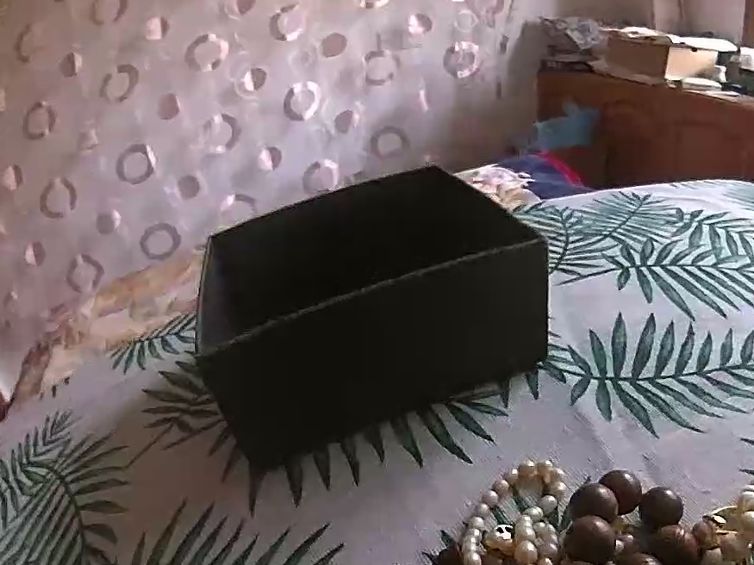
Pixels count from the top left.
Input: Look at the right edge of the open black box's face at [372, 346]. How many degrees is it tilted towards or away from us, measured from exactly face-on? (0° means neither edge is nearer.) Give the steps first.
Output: Normal (right, down, forward): x=0.25, y=0.41, z=-0.88
Result: away by 17°
